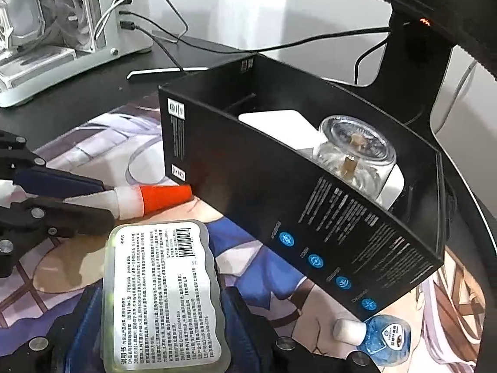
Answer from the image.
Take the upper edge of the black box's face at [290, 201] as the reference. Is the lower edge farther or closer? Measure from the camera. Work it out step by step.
Normal (right, down, forward): x=-0.55, y=0.51, z=-0.66
Result: farther

